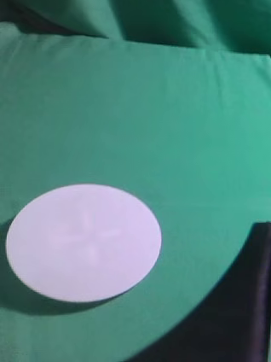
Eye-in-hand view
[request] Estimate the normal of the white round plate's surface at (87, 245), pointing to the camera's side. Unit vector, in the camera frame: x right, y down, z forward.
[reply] (0.11, -0.69, -0.72)
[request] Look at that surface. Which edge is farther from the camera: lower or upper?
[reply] upper
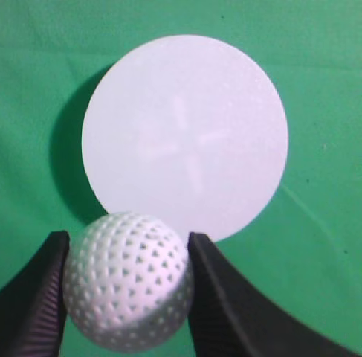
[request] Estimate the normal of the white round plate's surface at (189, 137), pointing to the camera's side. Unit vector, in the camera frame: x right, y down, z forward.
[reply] (0.17, 0.12, -0.98)
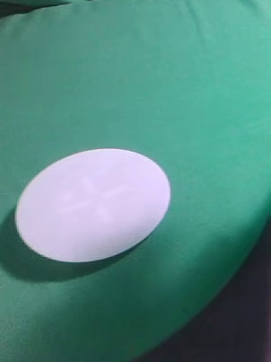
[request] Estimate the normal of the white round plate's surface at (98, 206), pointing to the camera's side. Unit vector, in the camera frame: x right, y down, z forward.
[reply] (-0.14, -0.64, -0.76)
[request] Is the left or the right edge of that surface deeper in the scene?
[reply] left
